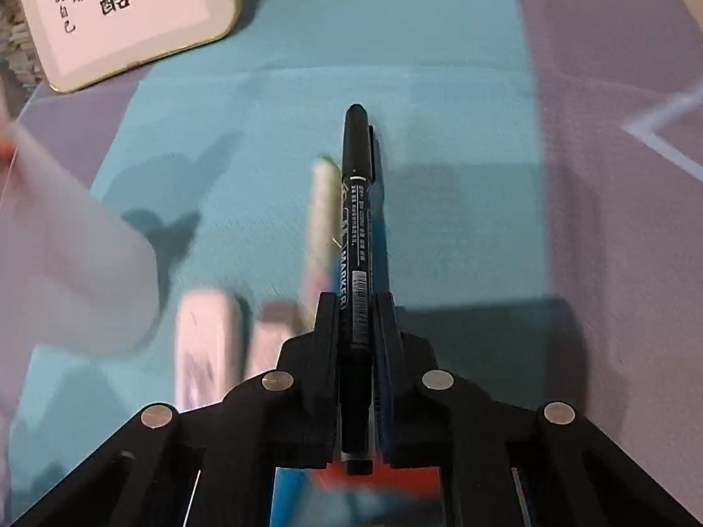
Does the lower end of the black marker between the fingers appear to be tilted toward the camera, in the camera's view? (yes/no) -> Yes
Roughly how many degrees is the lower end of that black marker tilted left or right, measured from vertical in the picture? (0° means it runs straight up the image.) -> 0 degrees
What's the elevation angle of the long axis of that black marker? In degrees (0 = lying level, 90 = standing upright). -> 6 degrees
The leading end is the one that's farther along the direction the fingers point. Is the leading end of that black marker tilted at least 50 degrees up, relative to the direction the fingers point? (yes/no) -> No
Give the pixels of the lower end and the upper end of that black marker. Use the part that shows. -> x=354, y=474 and x=356, y=104
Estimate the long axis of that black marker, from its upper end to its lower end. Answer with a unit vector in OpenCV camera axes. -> x=-0.01, y=0.90, z=-0.44
